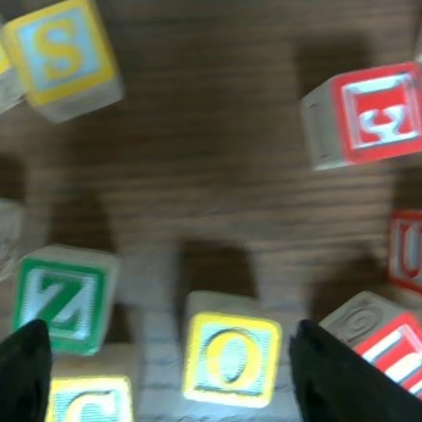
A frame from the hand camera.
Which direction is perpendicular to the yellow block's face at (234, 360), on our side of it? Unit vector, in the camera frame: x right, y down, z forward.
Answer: x=0.11, y=0.05, z=-0.99
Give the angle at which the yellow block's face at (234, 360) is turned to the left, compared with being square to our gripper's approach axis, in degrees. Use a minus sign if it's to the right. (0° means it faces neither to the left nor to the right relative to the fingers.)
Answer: 0
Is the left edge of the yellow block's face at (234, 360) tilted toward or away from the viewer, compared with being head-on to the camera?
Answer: Toward
